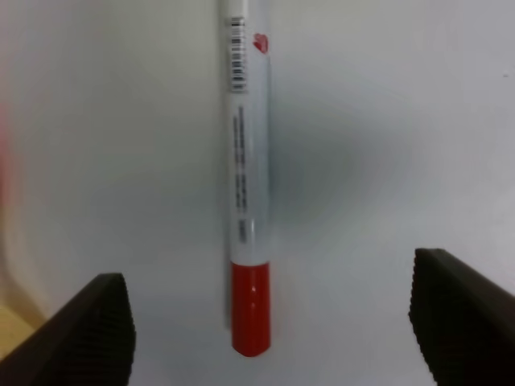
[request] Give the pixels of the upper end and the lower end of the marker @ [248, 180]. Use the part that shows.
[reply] [245, 0] and [251, 356]
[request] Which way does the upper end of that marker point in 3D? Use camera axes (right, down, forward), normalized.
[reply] (-0.01, -0.97, -0.24)
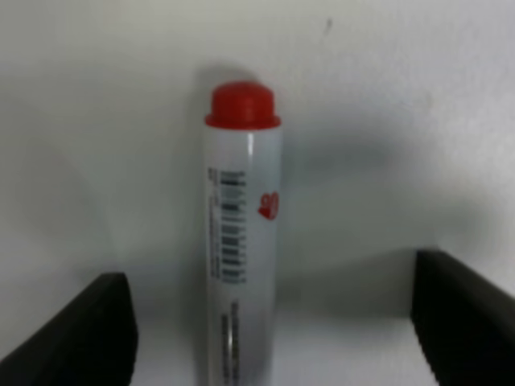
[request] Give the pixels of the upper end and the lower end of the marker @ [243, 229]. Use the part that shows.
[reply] [248, 82] and [237, 385]
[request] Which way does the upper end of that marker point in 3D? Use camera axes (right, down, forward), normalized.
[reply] (0.04, -0.94, -0.34)
